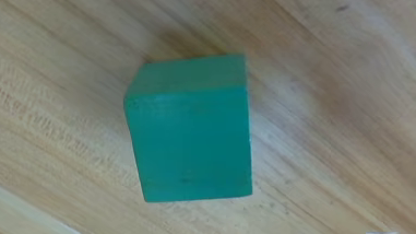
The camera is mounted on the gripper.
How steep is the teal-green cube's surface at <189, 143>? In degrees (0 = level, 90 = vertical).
0 degrees
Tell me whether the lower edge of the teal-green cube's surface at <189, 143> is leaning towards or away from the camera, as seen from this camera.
Away
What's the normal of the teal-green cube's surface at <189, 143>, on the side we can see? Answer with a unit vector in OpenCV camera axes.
[-0.05, 0.37, -0.93]
